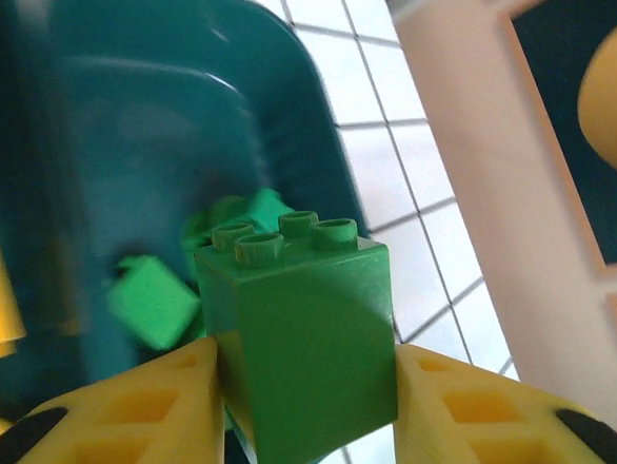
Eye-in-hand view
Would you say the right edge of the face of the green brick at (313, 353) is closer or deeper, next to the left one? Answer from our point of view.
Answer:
Deeper.
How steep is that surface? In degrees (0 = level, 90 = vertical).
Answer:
28°.
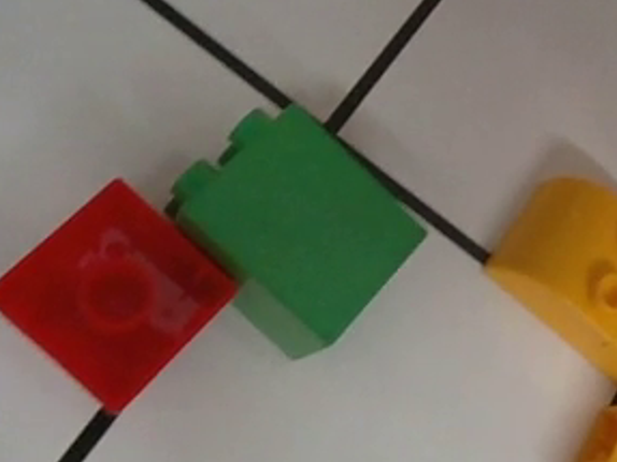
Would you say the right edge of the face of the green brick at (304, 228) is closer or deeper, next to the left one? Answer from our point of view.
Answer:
Deeper.
